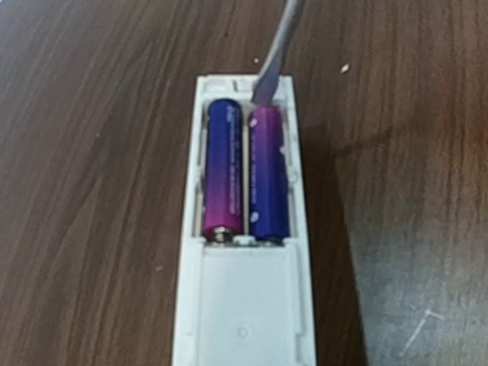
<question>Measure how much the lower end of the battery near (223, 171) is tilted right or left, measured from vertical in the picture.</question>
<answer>Left by 1 deg.</answer>
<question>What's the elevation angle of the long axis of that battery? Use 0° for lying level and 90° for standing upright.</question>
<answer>5 deg.</answer>
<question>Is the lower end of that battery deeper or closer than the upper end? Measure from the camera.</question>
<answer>Closer.</answer>
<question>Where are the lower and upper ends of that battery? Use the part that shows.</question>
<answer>(221, 242) and (225, 99)</answer>
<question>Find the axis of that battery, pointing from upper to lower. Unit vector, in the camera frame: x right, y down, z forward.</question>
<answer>x=0.01, y=0.81, z=-0.58</answer>
